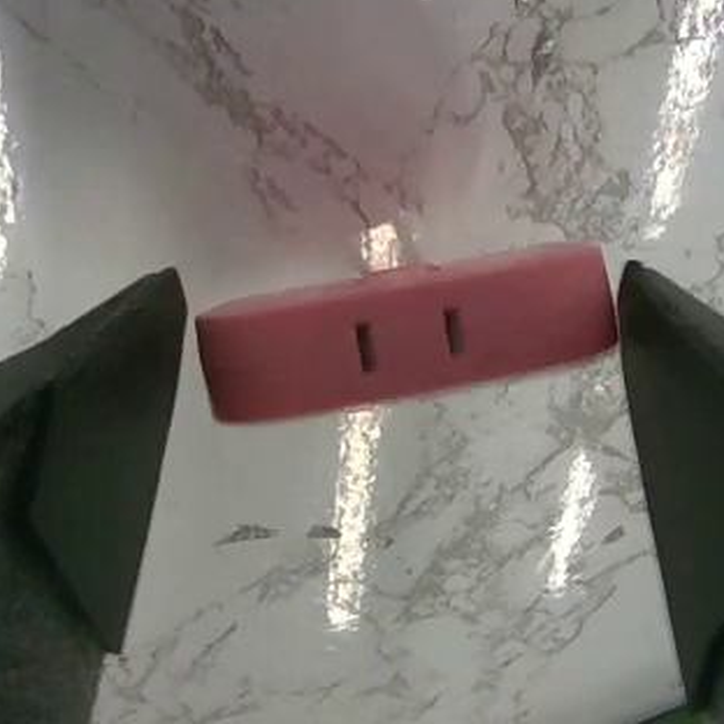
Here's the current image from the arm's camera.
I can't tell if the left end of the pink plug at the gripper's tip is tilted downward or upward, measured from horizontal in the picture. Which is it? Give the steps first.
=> Ends: left (202,374); right (613,297)
Result: down
